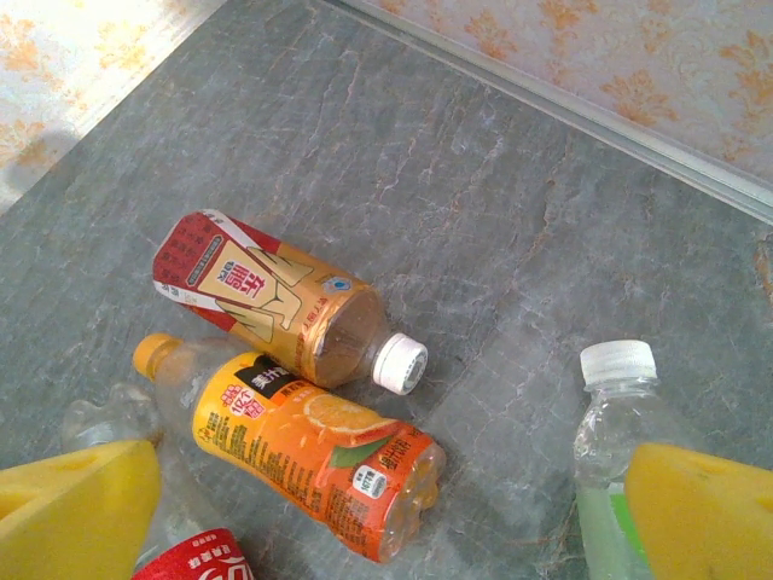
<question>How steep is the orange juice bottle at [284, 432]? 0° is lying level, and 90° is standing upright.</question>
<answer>2 deg</answer>
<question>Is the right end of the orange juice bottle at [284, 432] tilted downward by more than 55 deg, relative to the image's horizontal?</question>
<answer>No</answer>
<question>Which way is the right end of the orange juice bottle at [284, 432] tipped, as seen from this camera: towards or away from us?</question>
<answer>Towards</answer>
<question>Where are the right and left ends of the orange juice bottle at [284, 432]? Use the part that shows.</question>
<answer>[428, 515] and [137, 346]</answer>
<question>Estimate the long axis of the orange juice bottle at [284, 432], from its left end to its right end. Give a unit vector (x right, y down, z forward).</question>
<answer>x=0.84, y=0.29, z=-0.47</answer>
